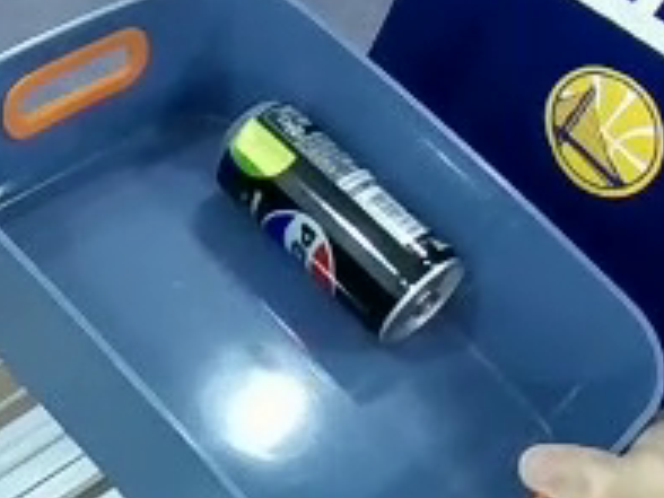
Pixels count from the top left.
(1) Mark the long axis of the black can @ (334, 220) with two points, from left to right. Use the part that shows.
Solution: (236, 125) and (430, 317)
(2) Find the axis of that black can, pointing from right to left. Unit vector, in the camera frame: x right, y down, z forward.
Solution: (-0.67, -0.68, 0.28)
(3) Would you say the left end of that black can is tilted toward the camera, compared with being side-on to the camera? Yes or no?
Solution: no
